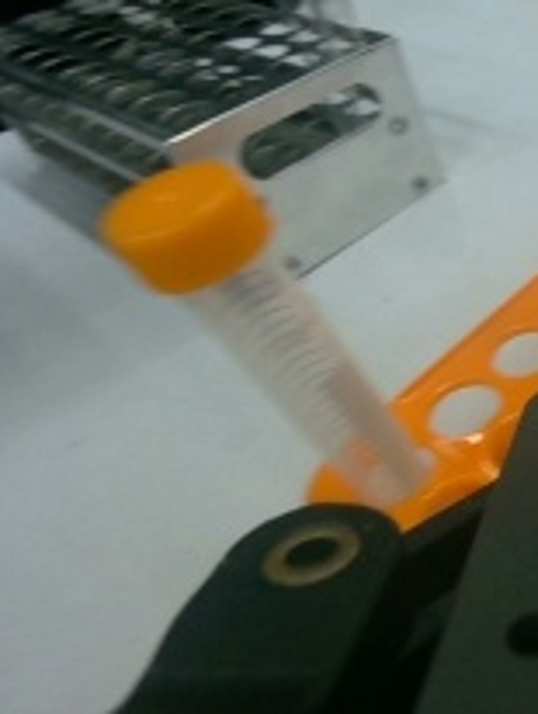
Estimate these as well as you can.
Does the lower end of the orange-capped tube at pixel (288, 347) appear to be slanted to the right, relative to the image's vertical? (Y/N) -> Y
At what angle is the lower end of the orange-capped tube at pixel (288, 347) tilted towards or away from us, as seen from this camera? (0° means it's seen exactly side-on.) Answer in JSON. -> {"direction": "away", "degrees": 41}
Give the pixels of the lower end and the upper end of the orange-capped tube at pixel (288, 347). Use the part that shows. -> (410, 496) and (150, 178)
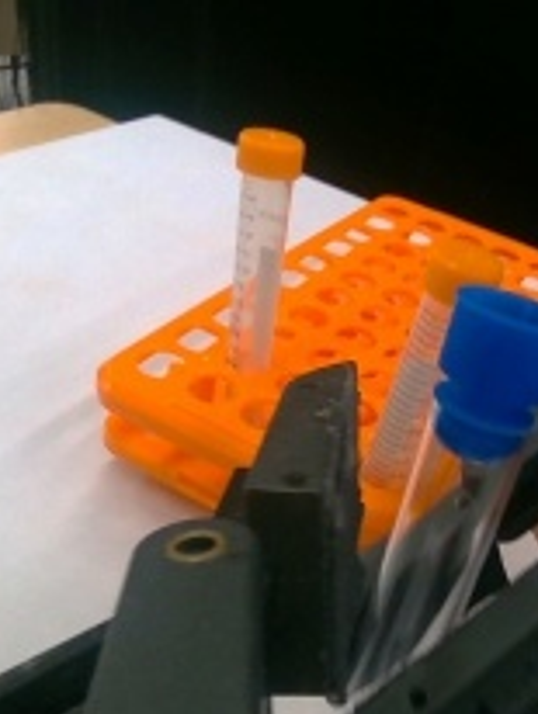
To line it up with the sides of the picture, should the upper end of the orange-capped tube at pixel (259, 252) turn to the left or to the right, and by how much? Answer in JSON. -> {"turn": "left", "degrees": 4}
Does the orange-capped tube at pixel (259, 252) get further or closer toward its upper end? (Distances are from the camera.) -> closer
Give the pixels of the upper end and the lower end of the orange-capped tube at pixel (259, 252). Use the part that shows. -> (269, 129) and (250, 370)
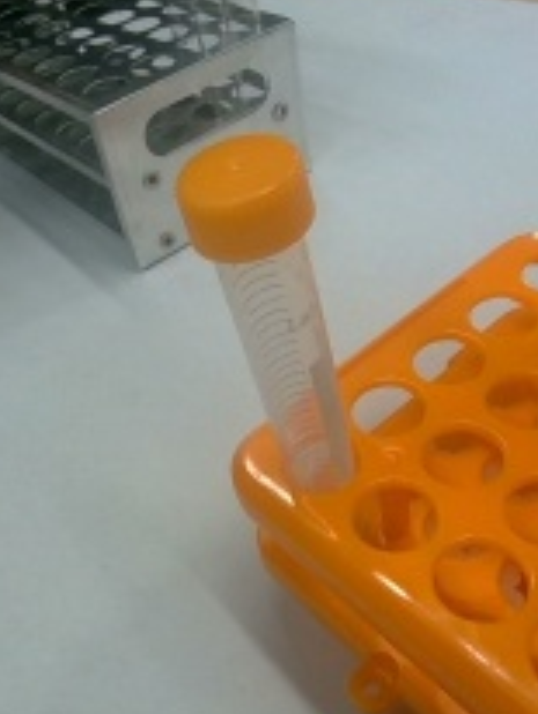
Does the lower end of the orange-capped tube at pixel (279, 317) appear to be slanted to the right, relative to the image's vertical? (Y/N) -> Y
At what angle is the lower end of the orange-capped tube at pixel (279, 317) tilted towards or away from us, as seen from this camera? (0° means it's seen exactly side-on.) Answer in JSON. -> {"direction": "away", "degrees": 48}
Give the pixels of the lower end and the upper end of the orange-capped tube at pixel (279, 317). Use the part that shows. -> (331, 489) and (225, 141)
